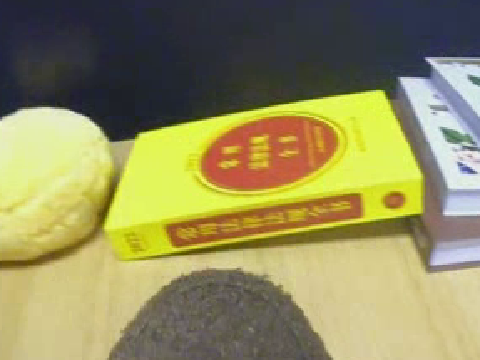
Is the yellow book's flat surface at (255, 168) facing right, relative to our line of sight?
No.

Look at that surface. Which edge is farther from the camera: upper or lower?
The upper edge.

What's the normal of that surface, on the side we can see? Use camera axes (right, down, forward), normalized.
(-0.22, -0.79, -0.58)

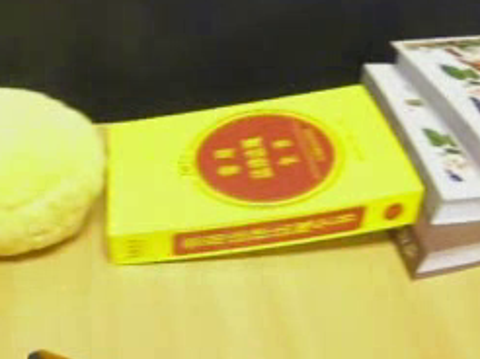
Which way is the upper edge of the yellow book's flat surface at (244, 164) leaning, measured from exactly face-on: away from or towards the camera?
Away from the camera.

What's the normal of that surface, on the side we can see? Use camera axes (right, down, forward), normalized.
(-0.02, -0.74, -0.67)

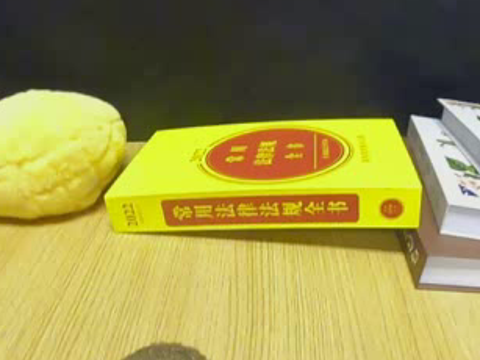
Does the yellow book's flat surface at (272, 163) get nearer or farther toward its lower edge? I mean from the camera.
Nearer.

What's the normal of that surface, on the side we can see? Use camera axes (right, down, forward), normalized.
(-0.12, -0.88, -0.46)

